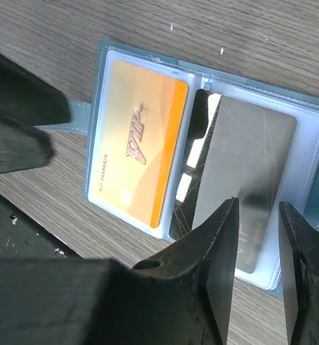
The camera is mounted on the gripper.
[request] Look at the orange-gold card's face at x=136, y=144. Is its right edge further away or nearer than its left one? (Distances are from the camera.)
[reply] nearer
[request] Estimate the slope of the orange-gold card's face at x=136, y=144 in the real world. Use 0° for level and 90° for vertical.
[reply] 2 deg
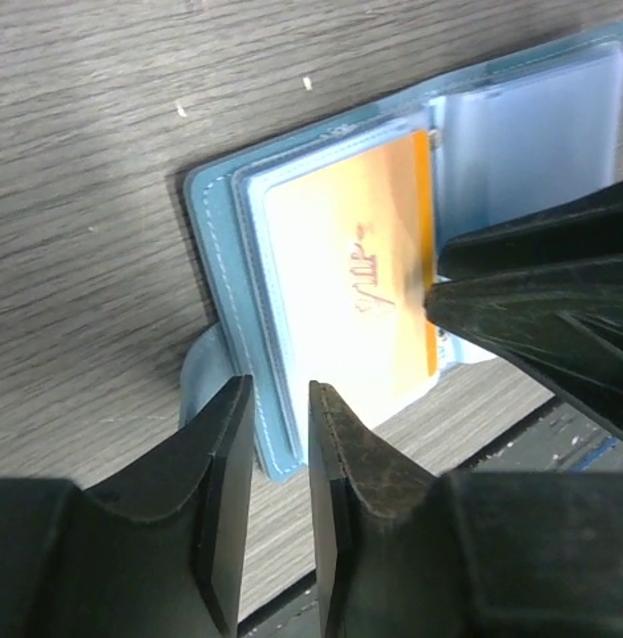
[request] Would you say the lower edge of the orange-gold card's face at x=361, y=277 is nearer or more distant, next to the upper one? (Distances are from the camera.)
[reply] more distant
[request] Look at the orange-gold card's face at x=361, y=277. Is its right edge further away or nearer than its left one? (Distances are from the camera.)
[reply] further away
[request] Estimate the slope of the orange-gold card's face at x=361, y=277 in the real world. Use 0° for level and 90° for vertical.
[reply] 2 deg
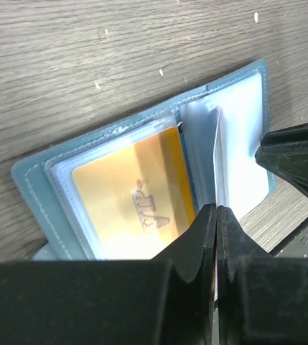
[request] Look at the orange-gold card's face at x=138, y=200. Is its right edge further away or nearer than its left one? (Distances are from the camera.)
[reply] further away
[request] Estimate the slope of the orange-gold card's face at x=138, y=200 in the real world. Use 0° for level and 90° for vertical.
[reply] 1 deg
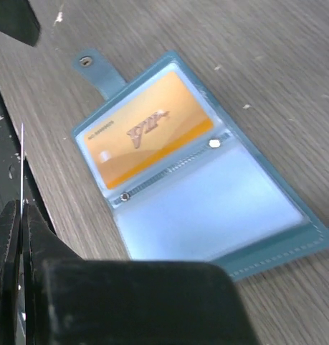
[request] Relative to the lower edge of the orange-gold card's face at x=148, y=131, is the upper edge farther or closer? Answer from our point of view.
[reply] farther
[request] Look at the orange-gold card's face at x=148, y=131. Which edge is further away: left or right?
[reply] left
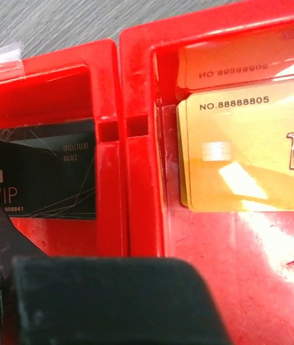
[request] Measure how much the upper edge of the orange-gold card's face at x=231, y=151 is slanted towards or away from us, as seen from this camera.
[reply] 5 deg away
